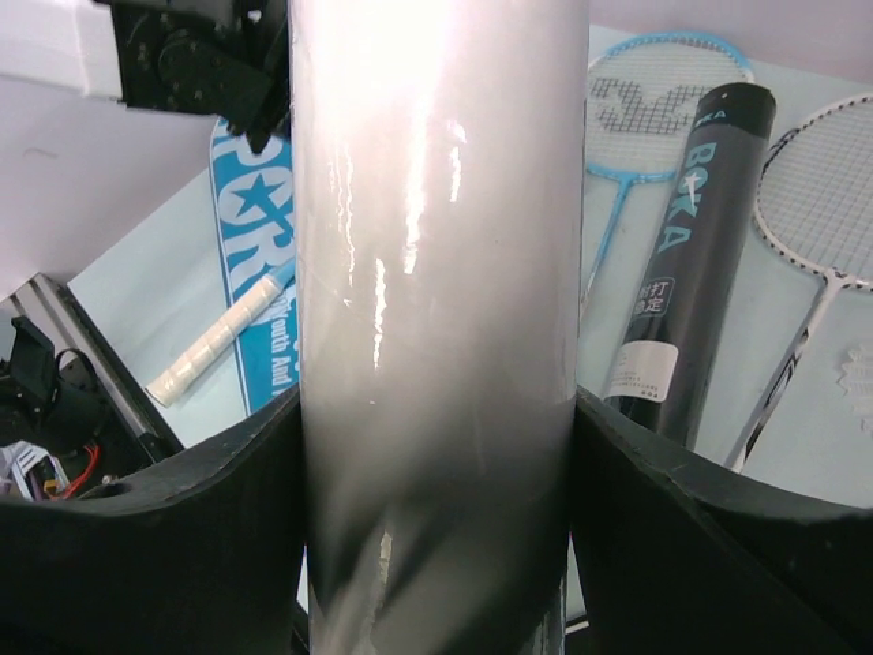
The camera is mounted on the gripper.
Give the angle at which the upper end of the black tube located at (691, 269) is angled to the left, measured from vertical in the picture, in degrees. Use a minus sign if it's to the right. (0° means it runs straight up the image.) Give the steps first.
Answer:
Ends: upper (746, 83); lower (642, 433)
Result: -17
